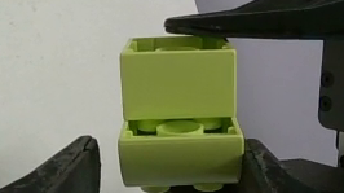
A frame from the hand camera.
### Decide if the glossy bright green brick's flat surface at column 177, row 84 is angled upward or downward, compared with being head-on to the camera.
down

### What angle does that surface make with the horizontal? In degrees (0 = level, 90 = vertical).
68 degrees

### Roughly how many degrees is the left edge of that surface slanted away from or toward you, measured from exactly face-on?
toward by 1 degree

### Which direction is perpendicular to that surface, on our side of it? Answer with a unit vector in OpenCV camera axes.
[0.01, 0.19, -0.98]

